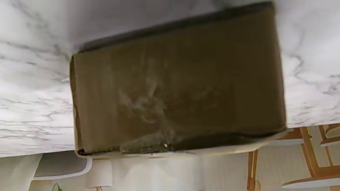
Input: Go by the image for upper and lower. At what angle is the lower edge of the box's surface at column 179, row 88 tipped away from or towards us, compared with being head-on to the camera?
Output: towards us by 10 degrees
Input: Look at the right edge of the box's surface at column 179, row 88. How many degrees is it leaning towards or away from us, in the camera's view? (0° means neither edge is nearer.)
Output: towards us by 12 degrees
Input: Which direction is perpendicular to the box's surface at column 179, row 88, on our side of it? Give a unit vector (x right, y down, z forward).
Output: (-0.24, -0.15, -0.96)
